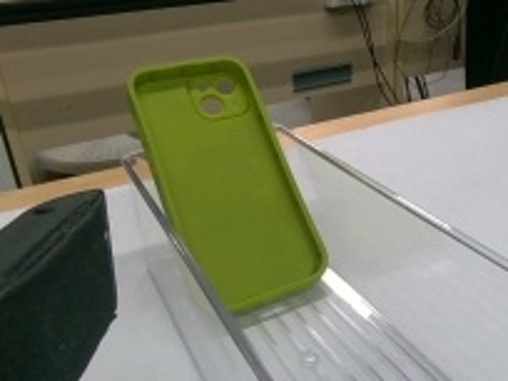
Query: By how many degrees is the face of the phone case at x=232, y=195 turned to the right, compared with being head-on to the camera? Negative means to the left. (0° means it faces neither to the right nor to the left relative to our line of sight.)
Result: 8
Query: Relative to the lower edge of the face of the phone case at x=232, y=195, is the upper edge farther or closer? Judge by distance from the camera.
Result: Farther
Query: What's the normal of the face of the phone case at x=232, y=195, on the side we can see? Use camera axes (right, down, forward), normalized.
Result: (0.16, -0.40, -0.90)
